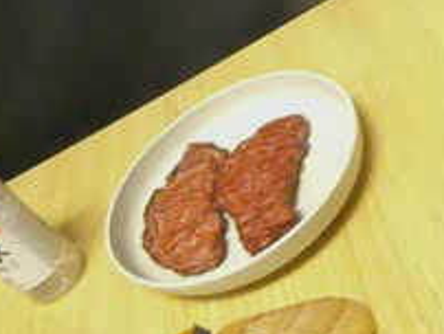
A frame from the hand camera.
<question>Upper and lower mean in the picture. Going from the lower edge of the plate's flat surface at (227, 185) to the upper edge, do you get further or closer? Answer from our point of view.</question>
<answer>further</answer>
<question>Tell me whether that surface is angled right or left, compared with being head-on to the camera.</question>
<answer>left</answer>
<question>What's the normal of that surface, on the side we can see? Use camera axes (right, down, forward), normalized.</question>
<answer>x=-0.55, y=-0.60, z=-0.57</answer>
